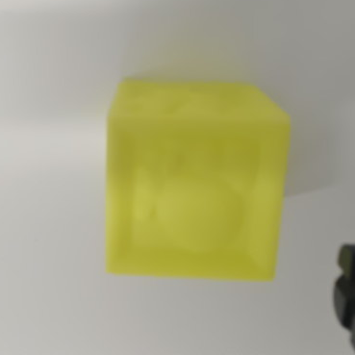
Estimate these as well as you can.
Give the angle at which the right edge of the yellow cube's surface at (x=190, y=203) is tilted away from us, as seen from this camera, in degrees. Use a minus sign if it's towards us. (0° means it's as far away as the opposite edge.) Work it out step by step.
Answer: Normal (right, down, forward): x=0.06, y=0.42, z=-0.91
Result: 6
